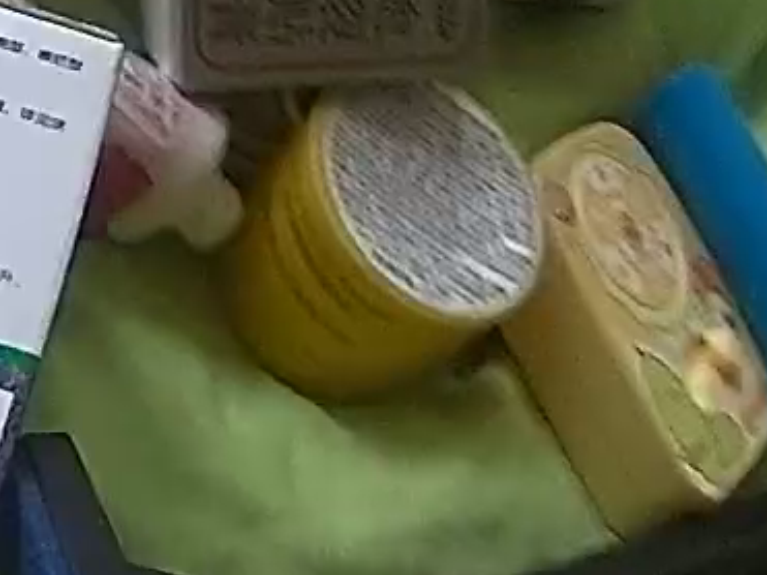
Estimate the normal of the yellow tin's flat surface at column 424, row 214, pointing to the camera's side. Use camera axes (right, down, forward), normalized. (0.55, -0.41, -0.73)
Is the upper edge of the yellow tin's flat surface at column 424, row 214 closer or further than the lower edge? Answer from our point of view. Further.
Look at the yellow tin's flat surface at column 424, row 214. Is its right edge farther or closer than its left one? Farther.
